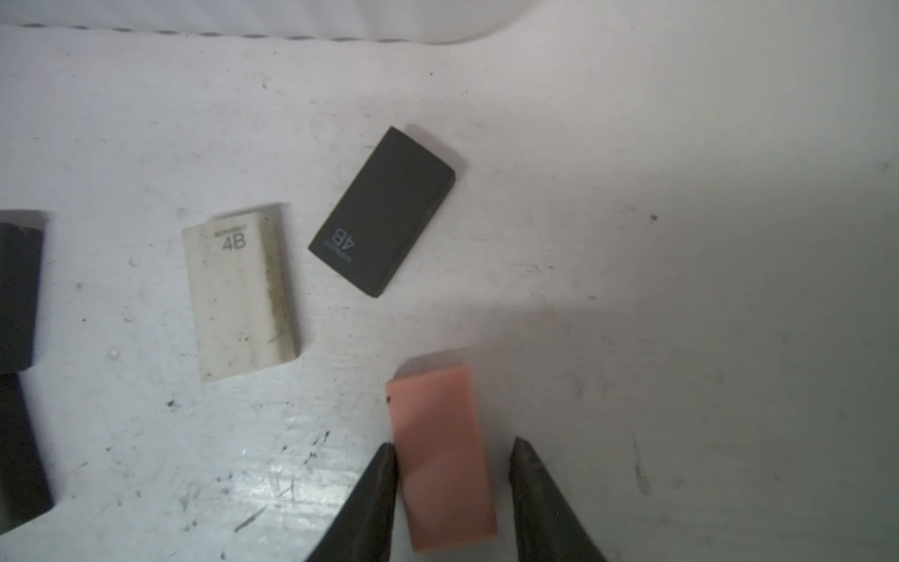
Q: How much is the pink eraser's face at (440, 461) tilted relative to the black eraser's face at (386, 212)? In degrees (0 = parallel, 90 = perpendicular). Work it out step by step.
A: Normal (right, down, forward): [-0.03, -0.08, -1.00]
Other normal: [0.05, -0.04, -1.00]
Result: 5 degrees
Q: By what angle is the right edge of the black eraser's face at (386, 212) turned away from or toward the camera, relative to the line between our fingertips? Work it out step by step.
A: Normal (right, down, forward): [0.05, -0.04, -1.00]
Line between the fingertips: [1.00, 0.01, -0.01]
Result: away from the camera by 3 degrees
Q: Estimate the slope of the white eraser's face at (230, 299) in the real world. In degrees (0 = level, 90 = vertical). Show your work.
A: Normal (right, down, forward): [-0.01, -0.07, -1.00]
Up: [-0.03, -0.07, -1.00]
Result: 1 degree
